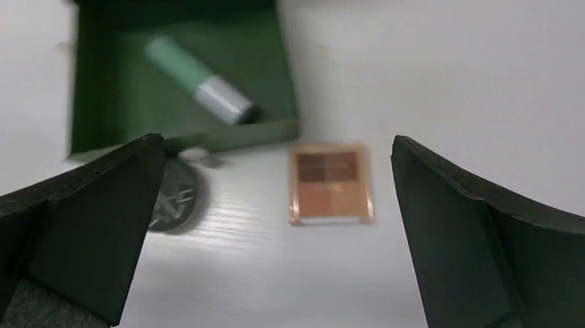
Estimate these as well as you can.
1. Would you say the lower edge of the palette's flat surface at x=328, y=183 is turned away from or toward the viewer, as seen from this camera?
toward
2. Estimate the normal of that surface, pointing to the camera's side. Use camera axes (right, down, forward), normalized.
[-0.04, -0.19, -0.98]
